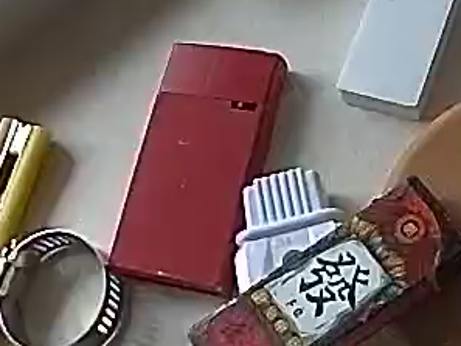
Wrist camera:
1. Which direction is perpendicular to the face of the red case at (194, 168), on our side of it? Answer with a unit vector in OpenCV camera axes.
(-0.30, -0.35, -0.89)
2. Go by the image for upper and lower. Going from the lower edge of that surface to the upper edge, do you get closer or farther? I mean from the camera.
farther
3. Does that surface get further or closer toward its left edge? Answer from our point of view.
further
